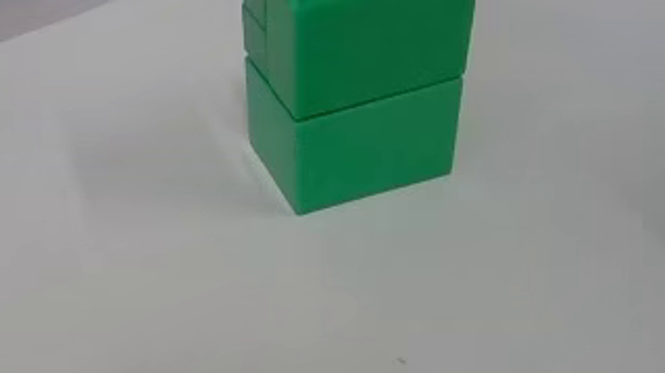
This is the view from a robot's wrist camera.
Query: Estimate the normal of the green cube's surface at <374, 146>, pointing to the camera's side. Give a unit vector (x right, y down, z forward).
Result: [0.32, 0.33, -0.89]
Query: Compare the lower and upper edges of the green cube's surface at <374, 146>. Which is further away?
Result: lower
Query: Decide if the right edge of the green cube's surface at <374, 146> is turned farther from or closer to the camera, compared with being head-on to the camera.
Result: farther
